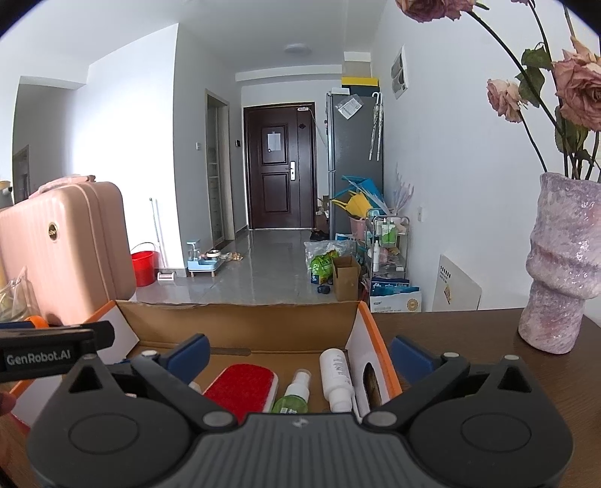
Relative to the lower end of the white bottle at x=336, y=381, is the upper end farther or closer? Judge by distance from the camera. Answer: Farther
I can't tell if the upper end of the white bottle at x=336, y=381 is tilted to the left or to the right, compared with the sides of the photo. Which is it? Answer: Left
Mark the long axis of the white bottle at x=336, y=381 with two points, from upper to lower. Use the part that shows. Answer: x=330, y=348 and x=342, y=413
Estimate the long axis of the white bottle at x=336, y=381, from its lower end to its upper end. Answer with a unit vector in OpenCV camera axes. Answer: x=-0.05, y=-0.38, z=0.92
